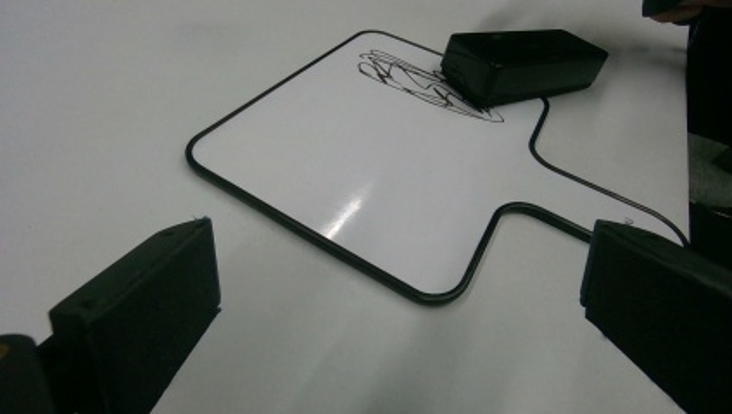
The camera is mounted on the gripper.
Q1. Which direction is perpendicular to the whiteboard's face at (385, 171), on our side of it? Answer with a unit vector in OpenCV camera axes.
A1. [0.10, -0.63, -0.77]

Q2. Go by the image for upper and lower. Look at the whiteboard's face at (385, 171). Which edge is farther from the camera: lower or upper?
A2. Upper.

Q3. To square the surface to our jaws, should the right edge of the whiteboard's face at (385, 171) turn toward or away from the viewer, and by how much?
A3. Turn it toward the viewer by 6°.

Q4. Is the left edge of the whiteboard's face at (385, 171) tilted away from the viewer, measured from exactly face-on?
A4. Nope.

